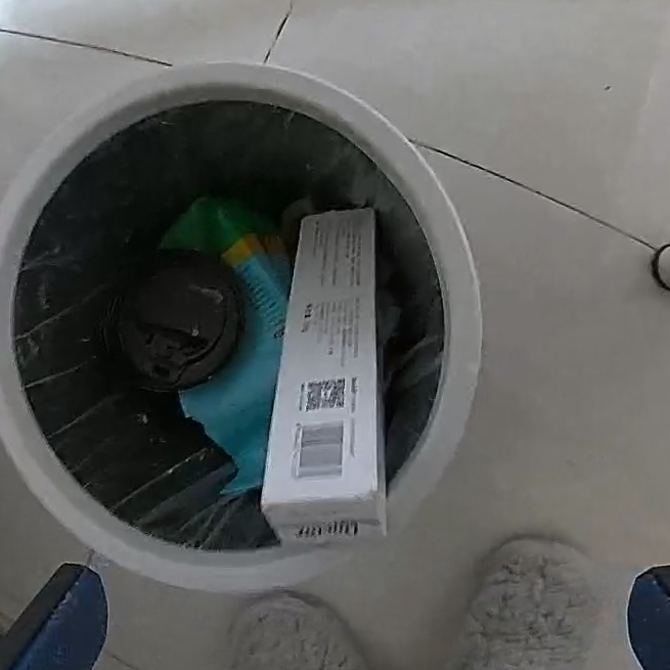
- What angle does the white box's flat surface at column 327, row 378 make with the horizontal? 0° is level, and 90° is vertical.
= 45°
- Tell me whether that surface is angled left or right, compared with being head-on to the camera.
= left
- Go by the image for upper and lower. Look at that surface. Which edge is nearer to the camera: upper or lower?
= the lower edge
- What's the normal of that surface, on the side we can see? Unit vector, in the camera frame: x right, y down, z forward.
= (-0.22, -0.66, -0.72)
